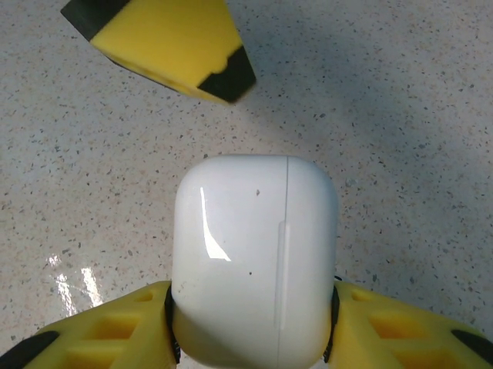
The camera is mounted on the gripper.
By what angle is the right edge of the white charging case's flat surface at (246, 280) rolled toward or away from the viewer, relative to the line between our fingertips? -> Toward the viewer by 3°.
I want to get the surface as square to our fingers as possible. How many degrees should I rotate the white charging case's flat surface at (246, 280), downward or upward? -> Turn it downward by 27°.
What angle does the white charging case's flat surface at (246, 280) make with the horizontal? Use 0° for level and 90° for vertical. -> 20°.
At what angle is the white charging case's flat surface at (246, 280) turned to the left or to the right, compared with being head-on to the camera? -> To the left by 5°.
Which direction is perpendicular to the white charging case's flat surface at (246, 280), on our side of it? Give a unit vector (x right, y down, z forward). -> [-0.07, -0.03, -1.00]
